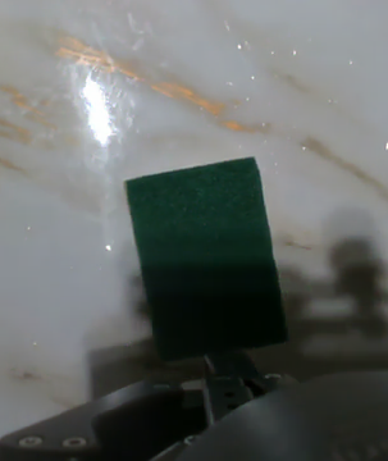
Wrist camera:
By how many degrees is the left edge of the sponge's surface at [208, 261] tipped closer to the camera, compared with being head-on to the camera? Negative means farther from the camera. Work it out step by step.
Normal (right, down, forward): [0.09, 0.08, -0.99]
Result: 6

